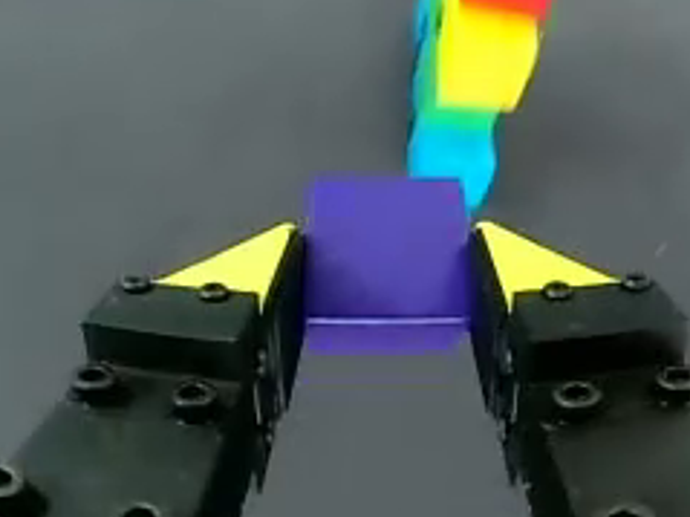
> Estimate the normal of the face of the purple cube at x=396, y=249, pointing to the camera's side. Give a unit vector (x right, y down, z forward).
(-0.06, -0.53, -0.85)
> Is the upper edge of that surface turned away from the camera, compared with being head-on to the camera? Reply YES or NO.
YES
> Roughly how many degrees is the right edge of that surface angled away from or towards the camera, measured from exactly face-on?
0 deg
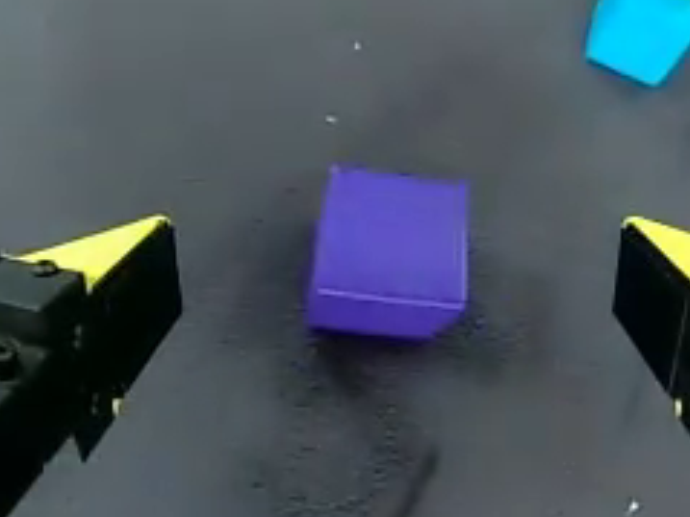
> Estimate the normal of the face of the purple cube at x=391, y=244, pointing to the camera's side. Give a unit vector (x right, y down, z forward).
(0.12, -0.32, -0.94)
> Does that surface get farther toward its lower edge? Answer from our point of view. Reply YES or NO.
NO
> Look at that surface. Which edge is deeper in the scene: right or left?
right
